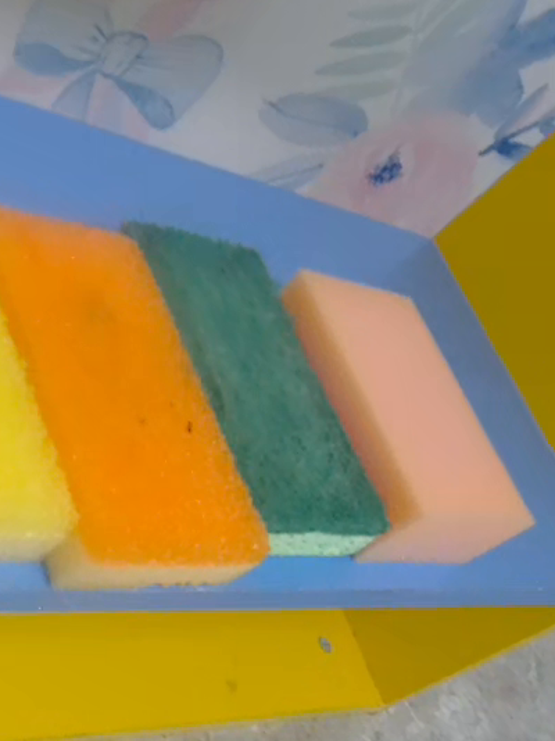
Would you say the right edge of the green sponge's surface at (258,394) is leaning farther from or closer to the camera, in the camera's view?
Farther from the camera.
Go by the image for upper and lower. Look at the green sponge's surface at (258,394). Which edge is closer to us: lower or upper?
The lower edge.
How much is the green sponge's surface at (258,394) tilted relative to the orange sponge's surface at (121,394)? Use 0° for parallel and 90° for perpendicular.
1 degree.
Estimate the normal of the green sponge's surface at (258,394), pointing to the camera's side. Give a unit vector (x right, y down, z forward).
x=0.68, y=-0.58, z=-0.44
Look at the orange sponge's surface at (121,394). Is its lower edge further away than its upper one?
No.
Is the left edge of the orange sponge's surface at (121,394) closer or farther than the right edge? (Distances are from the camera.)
Closer.
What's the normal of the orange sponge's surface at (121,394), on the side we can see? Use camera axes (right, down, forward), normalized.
x=0.68, y=-0.58, z=-0.46
